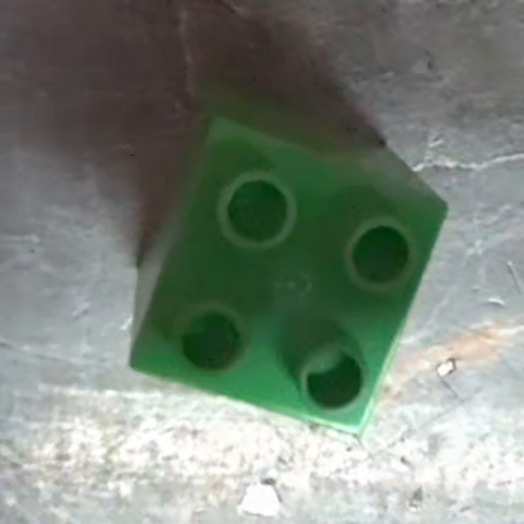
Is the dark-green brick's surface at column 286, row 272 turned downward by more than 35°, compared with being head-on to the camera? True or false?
false
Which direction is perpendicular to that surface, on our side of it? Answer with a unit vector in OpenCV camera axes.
(0.07, 0.26, -0.96)
